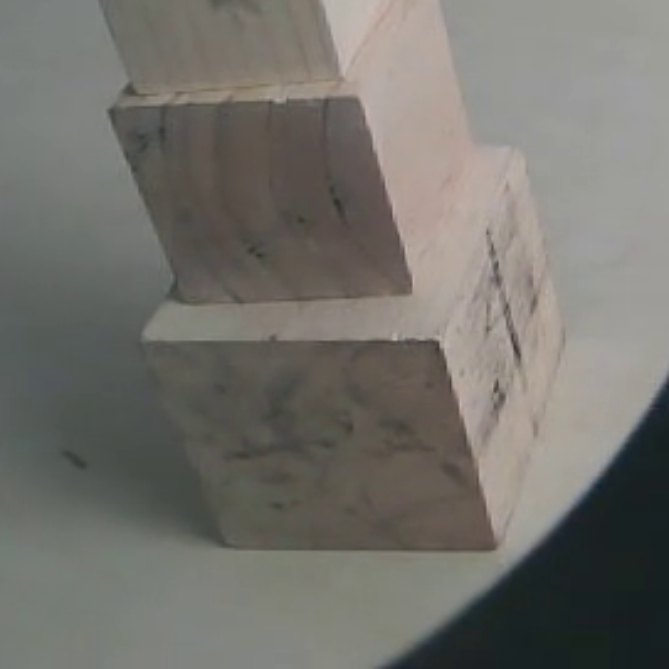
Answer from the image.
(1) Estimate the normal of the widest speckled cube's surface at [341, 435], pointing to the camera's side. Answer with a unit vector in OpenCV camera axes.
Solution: [-0.33, 0.68, -0.65]
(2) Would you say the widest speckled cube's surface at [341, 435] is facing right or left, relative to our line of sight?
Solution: left
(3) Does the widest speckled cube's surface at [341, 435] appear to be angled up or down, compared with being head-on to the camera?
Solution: down
